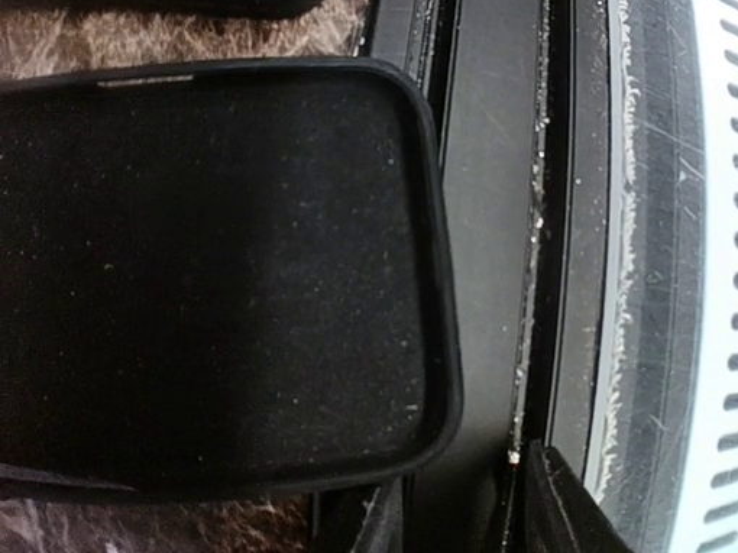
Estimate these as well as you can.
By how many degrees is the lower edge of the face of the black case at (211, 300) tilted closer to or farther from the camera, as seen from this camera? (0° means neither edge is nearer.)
farther from the camera by 2°
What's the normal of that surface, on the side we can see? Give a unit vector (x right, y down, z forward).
(0.13, -0.01, -0.99)
